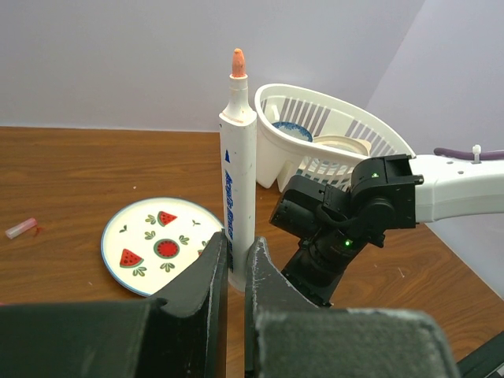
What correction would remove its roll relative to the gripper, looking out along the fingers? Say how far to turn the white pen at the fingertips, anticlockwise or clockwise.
0 degrees.
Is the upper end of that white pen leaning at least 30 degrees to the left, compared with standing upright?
No.
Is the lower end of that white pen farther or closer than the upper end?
Farther.
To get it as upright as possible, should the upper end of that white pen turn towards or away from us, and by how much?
Turn it 2 degrees towards us.
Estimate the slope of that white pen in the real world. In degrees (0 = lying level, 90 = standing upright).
72 degrees.
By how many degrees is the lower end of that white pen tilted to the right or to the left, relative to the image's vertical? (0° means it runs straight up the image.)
1 degree right.
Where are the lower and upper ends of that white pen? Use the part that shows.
(x=241, y=290) and (x=237, y=48)
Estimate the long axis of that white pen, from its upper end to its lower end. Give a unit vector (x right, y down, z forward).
[-0.01, 0.83, 0.55]
